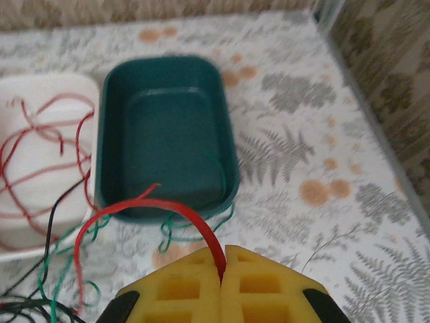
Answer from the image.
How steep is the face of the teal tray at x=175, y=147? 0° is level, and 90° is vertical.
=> 1°
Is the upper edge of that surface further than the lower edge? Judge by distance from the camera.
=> yes
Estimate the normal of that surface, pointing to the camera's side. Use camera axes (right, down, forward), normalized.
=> (0.04, -0.44, -0.90)
